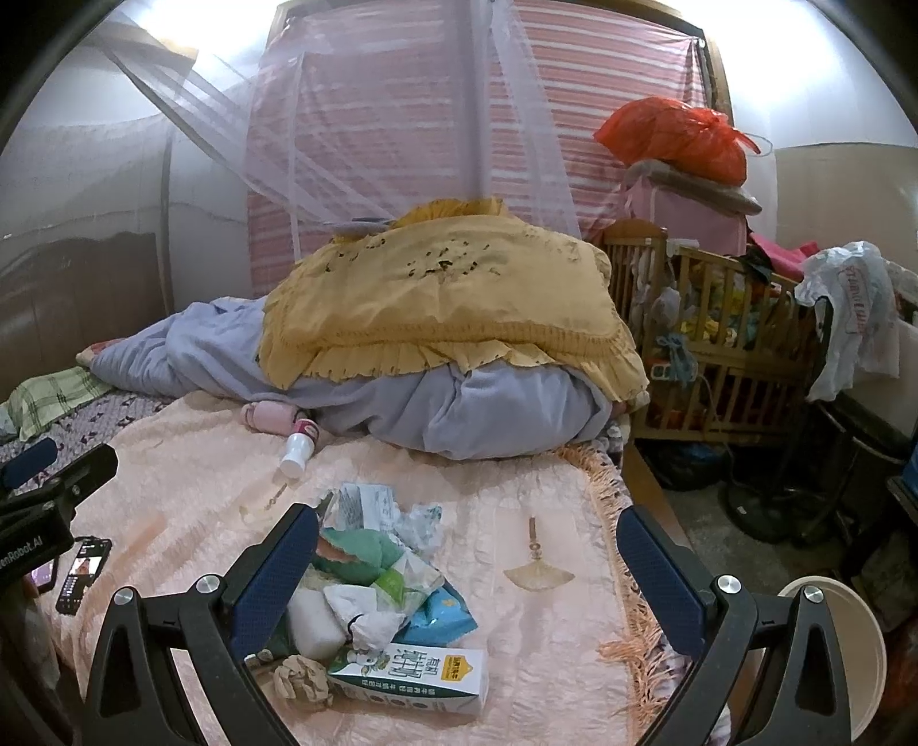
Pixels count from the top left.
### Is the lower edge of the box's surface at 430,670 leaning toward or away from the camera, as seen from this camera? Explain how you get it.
Normal (right, down, forward): [-0.09, -0.99, -0.08]
Result: toward the camera

